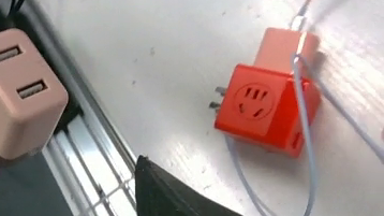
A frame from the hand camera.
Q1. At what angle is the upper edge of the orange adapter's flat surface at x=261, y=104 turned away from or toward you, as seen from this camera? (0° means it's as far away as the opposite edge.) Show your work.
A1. Normal (right, down, forward): [-0.34, -0.20, -0.92]
Result: 12 deg away

